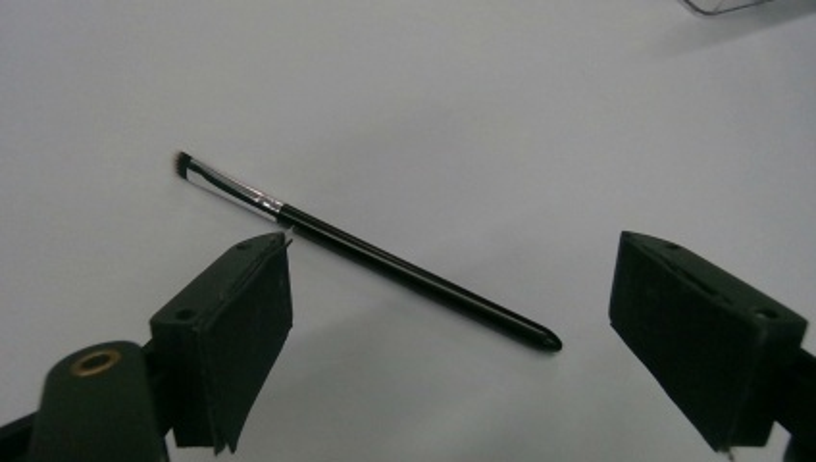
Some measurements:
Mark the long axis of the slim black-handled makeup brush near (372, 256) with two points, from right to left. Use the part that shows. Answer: (560, 347) and (174, 160)
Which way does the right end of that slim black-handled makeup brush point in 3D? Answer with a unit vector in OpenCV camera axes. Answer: x=0.89, y=0.41, z=-0.21
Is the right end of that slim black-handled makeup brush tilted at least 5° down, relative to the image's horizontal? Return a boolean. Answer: True
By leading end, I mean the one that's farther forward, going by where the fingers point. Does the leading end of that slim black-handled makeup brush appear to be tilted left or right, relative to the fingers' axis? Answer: Left.
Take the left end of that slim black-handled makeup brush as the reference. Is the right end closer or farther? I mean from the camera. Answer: Closer.
